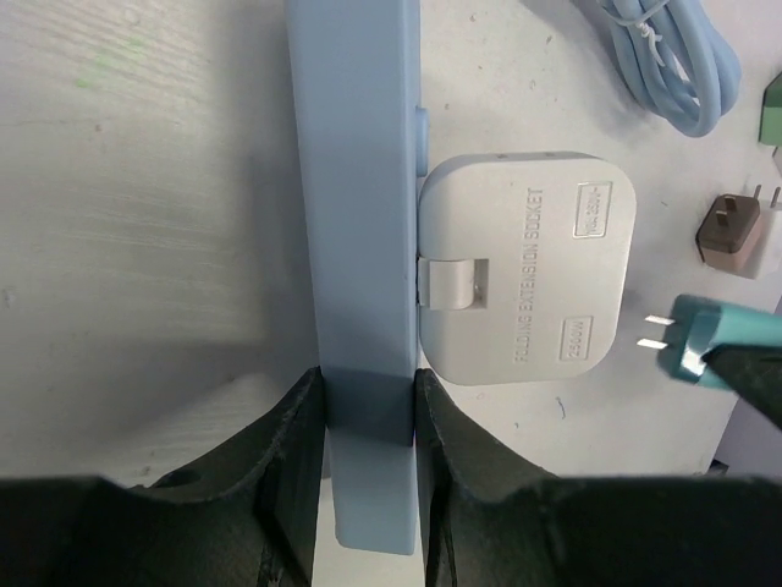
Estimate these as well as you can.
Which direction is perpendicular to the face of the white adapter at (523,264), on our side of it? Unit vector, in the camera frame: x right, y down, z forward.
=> (0.02, 0.42, -0.91)
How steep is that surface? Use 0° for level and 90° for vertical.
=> 35 deg
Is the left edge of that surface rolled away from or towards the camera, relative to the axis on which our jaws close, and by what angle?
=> towards by 1 deg
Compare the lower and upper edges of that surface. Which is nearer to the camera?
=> upper
